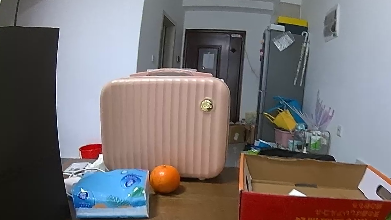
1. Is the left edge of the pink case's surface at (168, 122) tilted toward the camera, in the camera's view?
No.
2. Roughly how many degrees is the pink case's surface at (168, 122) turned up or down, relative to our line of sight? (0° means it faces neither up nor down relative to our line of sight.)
8° down.
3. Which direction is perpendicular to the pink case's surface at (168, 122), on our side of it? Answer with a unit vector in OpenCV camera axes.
(-0.11, 0.08, -0.99)
